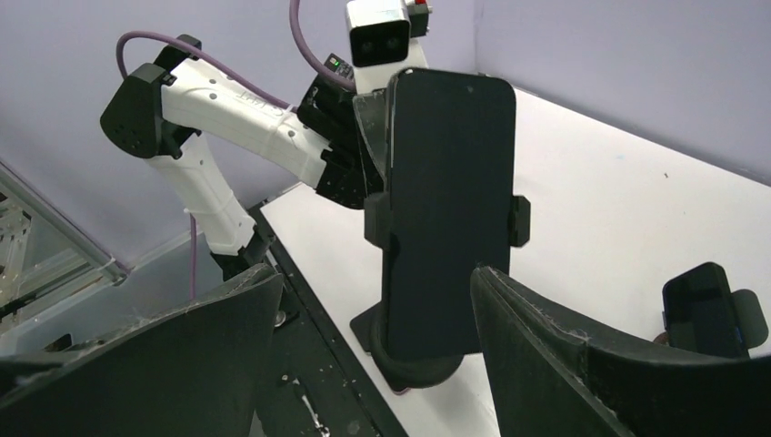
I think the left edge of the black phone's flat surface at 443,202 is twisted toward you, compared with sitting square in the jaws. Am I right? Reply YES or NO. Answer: YES
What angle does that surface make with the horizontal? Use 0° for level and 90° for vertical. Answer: 55 degrees
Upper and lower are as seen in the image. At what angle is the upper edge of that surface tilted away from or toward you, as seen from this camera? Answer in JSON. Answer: {"direction": "toward", "degrees": 2}
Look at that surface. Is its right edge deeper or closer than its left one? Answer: deeper
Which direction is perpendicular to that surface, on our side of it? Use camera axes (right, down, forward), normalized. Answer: x=0.28, y=0.07, z=-0.96
